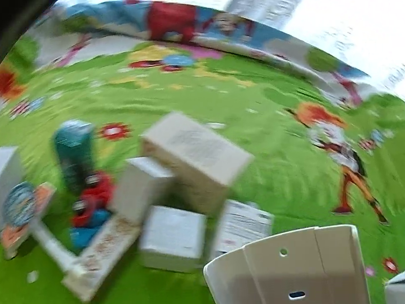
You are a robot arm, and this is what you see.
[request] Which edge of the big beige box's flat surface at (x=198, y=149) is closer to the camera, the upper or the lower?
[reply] lower
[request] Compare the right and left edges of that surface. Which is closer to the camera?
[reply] left
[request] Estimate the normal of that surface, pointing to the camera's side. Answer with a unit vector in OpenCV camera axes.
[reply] x=0.21, y=-0.67, z=-0.71
